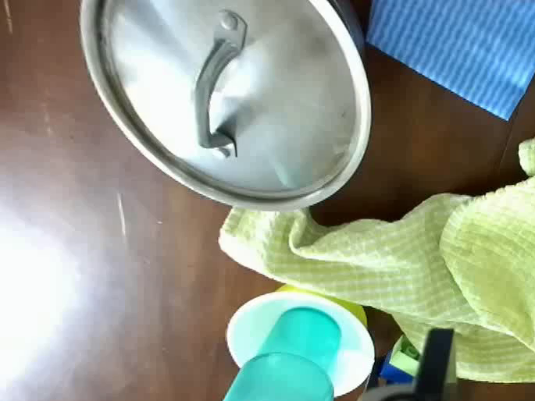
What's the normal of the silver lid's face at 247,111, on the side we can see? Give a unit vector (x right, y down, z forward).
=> x=-0.37, y=0.53, z=-0.77
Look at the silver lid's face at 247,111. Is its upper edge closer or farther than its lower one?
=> Closer
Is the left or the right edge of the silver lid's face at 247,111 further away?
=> Left
